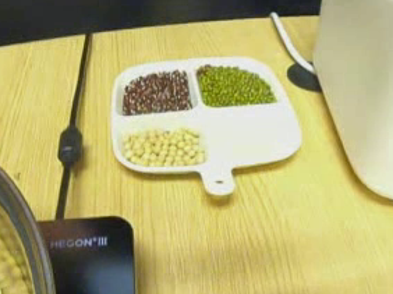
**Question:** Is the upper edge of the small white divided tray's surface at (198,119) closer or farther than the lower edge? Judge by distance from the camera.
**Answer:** farther

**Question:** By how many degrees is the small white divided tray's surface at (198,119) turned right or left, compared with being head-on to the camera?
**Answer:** 4° left

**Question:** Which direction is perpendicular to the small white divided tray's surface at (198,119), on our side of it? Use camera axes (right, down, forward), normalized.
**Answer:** x=-0.04, y=-0.73, z=-0.69

